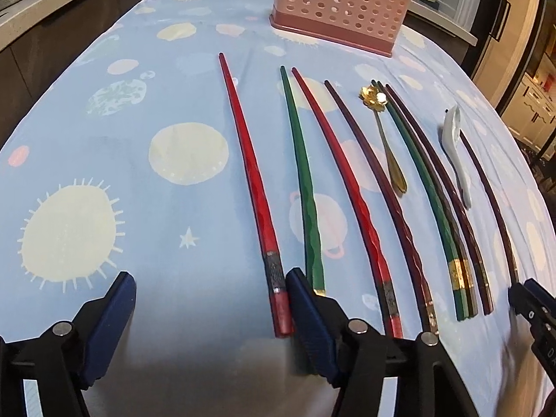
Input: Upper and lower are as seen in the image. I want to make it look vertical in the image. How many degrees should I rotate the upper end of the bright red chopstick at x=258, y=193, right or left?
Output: Turn it right by 13°.
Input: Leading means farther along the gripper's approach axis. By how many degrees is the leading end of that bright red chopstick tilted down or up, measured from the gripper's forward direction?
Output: Up by 43°.
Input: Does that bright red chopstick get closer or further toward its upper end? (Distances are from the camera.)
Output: Further.
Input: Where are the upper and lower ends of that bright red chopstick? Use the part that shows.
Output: x=220, y=53 and x=285, y=336
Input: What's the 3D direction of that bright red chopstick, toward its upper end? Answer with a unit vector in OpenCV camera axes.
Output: (-0.22, -0.86, 0.47)
